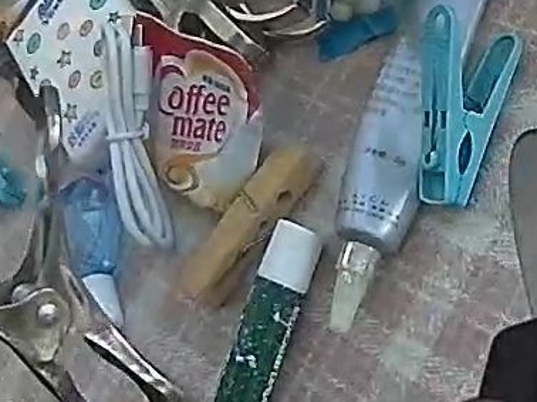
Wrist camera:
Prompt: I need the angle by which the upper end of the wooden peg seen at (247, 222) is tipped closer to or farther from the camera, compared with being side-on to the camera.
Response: closer by 8 deg

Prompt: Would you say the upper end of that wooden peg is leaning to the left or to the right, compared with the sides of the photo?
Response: right

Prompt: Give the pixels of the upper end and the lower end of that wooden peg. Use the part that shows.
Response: (308, 146) and (187, 298)

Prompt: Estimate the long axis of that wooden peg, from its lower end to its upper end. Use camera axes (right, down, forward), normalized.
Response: x=0.64, y=-0.76, z=-0.11

